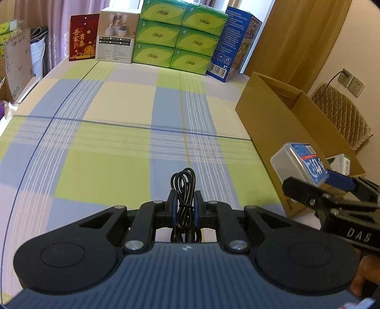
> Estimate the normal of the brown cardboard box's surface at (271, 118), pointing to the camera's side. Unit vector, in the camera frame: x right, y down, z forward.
x=-0.96, y=-0.03, z=-0.28
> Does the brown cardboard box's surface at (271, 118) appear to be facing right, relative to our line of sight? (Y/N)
N
